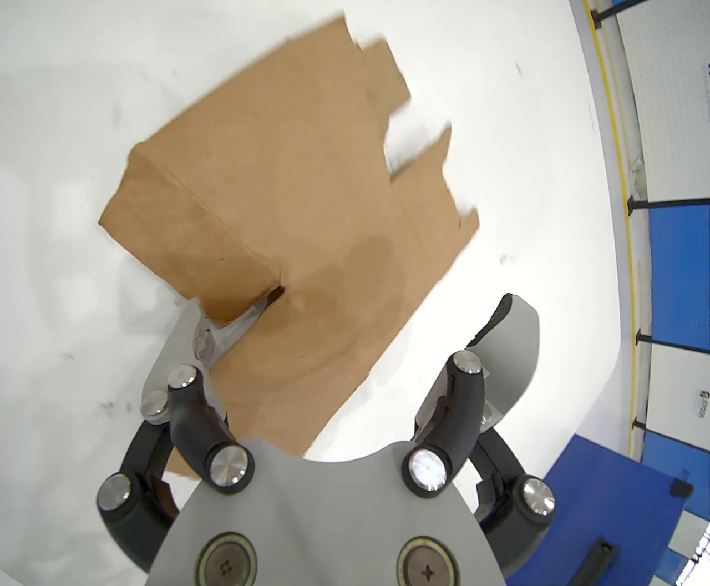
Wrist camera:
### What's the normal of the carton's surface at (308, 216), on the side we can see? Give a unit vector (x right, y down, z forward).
x=0.51, y=0.13, z=-0.85

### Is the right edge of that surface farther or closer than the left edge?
Farther.

